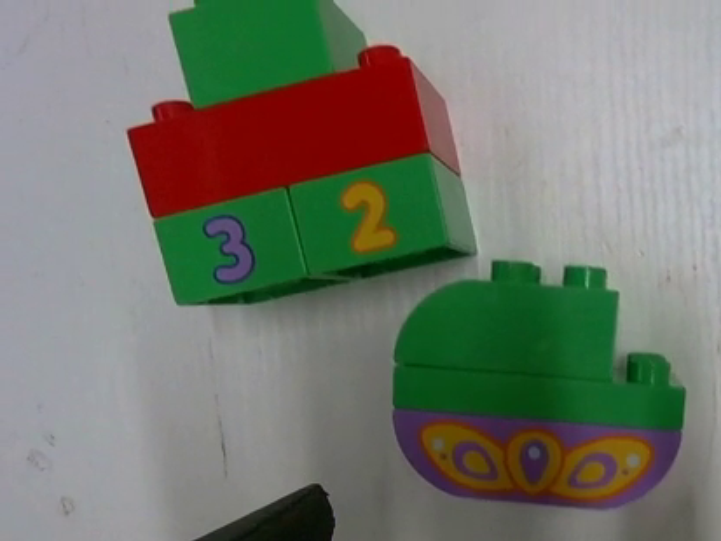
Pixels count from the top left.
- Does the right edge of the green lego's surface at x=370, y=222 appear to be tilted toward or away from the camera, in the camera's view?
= Toward
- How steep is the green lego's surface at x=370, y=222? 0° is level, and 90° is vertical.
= 1 deg
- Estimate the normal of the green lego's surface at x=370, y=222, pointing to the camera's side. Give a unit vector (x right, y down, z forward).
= x=-0.33, y=-0.03, z=-0.94
